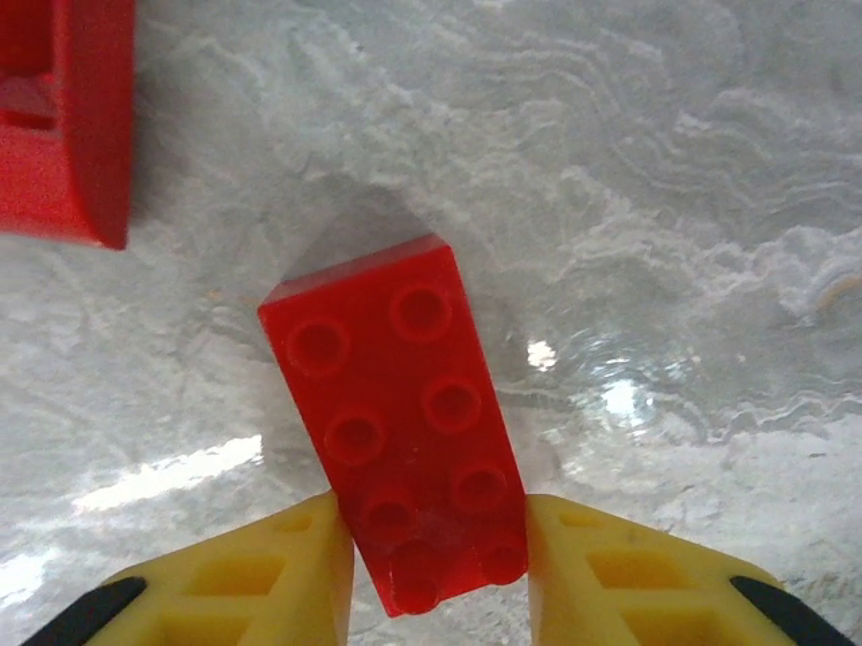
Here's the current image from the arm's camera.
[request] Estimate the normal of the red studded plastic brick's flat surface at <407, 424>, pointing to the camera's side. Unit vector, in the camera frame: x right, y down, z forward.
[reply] (0.10, 0.24, -0.96)
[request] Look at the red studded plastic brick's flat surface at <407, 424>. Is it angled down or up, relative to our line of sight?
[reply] Down
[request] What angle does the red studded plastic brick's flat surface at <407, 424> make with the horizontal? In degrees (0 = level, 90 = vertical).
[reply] 1 deg
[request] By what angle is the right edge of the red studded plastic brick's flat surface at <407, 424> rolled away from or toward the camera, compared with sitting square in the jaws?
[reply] Away by 6 deg
